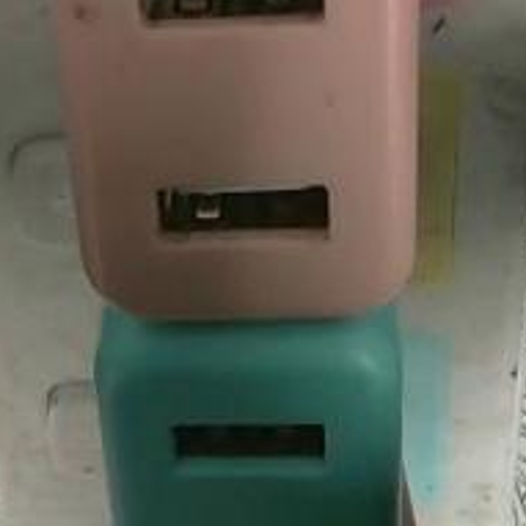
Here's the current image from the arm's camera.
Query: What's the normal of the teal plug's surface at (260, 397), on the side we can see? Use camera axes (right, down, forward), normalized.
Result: [-0.03, 0.59, -0.81]
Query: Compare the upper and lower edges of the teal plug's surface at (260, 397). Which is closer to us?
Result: The upper edge.
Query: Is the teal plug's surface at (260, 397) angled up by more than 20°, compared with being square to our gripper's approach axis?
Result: Yep.
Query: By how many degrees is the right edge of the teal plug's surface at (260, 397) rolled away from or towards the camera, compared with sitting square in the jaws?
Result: 2° towards the camera.
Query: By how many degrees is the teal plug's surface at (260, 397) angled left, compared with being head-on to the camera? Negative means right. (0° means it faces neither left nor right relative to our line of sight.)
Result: 2
